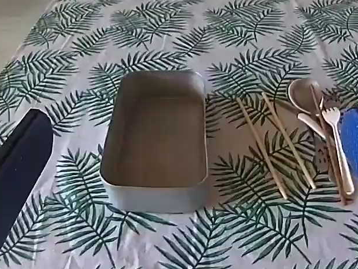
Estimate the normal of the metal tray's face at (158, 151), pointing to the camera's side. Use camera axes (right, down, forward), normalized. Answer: [-0.04, -0.67, -0.75]
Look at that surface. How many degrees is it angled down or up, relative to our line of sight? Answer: Up by 39 degrees
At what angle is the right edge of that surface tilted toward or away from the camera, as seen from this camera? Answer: Toward by 6 degrees
